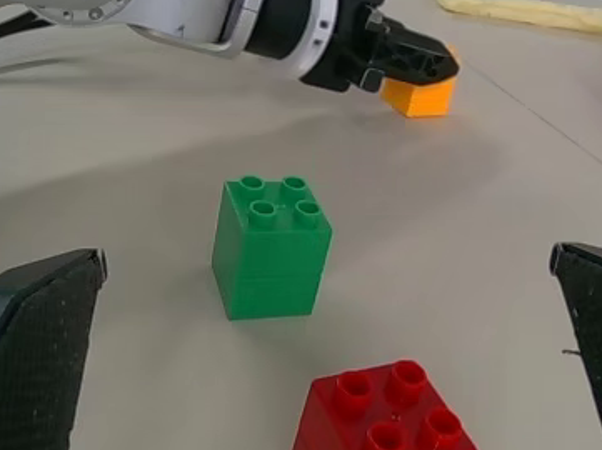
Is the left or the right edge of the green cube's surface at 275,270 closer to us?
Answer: the left edge
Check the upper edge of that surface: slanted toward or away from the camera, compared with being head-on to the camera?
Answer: toward the camera
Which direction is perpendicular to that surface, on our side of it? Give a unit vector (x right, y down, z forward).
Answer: x=0.29, y=0.57, z=-0.77
